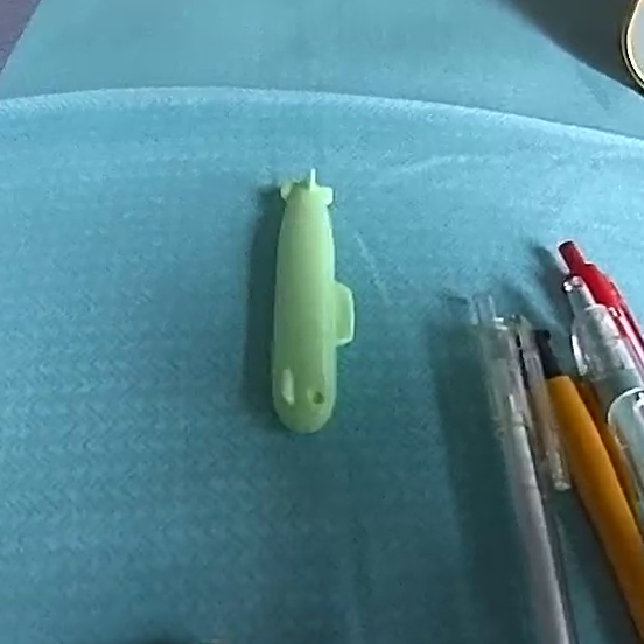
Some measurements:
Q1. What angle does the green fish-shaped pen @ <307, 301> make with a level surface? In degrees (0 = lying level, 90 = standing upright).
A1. 1°

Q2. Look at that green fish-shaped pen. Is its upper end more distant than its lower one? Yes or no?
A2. yes

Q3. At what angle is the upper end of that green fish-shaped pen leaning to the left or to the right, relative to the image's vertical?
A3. 0°

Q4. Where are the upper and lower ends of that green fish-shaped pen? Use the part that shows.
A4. <309, 171> and <308, 432>

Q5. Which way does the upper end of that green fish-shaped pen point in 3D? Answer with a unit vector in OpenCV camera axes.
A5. [-0.01, -0.82, 0.57]

